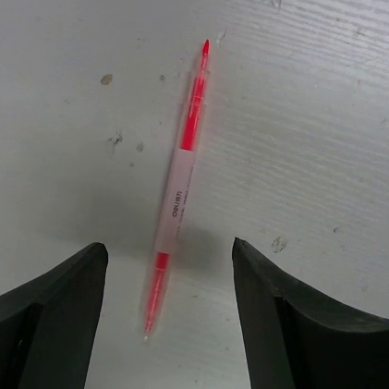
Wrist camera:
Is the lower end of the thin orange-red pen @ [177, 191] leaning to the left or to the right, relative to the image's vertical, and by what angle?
12° left
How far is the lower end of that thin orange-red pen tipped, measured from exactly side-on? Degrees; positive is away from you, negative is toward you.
16
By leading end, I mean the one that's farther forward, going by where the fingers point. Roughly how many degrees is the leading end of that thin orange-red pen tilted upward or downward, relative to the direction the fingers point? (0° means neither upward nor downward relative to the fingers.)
56° up
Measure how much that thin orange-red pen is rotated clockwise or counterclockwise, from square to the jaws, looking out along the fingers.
15° CW
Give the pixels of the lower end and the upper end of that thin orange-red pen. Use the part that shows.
[145, 338] and [209, 40]
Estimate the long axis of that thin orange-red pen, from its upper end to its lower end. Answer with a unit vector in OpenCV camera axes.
(-0.21, 0.95, 0.24)
